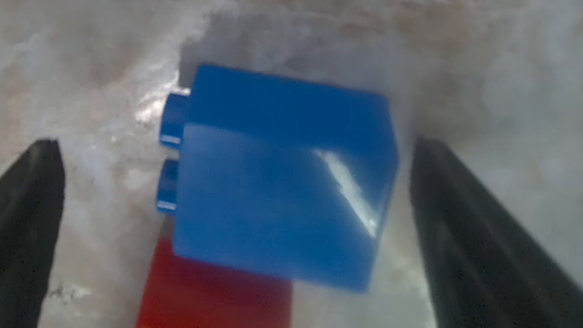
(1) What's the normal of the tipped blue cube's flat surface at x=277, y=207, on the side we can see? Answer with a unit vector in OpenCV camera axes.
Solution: [-0.02, 0.66, -0.75]
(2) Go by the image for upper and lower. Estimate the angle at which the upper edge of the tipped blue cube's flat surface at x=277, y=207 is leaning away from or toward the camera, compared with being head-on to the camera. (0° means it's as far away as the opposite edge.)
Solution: 45 degrees toward
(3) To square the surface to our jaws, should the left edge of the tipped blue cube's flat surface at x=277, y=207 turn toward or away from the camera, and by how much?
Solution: turn it 7 degrees toward the camera
